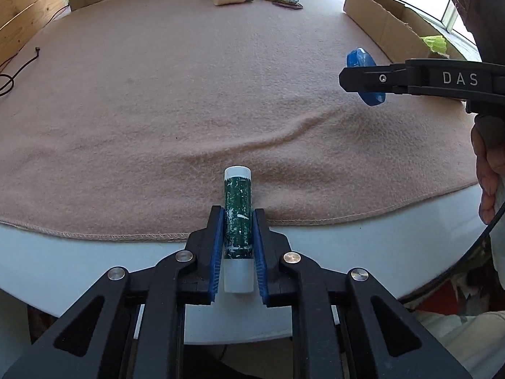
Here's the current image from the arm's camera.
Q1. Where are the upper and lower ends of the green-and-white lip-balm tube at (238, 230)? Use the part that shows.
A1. (236, 166) and (239, 293)

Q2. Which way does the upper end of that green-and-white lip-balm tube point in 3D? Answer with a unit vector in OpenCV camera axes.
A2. (-0.05, -0.94, 0.35)

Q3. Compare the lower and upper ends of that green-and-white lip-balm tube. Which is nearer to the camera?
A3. lower

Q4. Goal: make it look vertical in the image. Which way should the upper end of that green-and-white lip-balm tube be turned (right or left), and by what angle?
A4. turn it right by 1 degree

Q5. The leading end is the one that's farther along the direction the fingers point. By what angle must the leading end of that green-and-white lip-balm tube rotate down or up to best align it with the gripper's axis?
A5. turn it down by 45 degrees

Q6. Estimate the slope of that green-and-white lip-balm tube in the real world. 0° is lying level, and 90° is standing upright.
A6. 4 degrees

